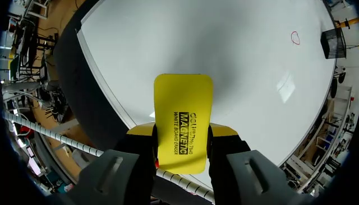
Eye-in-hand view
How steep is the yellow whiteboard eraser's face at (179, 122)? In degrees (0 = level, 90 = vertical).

4 deg

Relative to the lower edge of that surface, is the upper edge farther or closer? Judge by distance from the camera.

closer

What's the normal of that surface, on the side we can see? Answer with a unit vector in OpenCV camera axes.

(-0.01, 0.20, -0.98)

